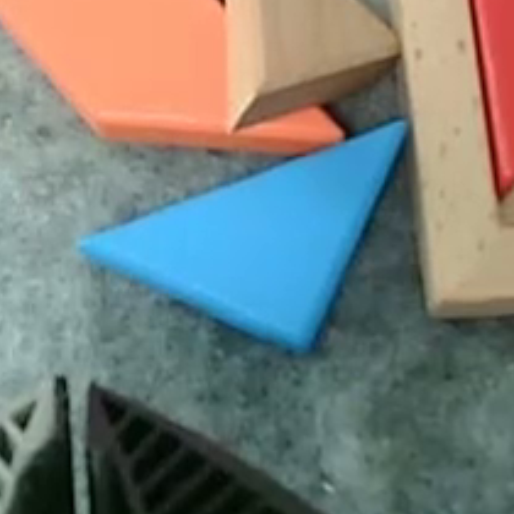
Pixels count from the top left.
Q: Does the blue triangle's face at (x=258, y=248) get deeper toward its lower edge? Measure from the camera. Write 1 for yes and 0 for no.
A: 0
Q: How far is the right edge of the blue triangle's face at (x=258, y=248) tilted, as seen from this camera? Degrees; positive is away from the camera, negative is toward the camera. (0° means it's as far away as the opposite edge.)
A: 0
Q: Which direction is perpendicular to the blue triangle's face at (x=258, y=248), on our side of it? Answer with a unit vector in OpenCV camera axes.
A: [0.00, -0.26, -0.96]
